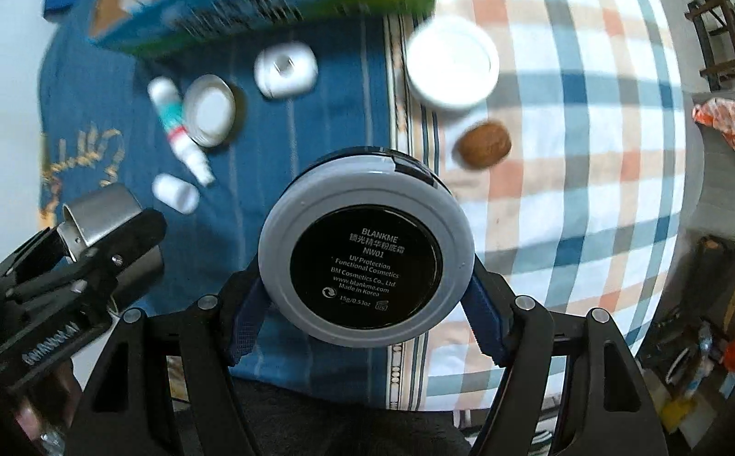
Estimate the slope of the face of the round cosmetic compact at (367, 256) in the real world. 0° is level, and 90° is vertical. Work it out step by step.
Normal (right, down, forward): (-0.03, 0.35, -0.94)
Up: (-0.17, 0.23, -0.96)
Result: 10°.
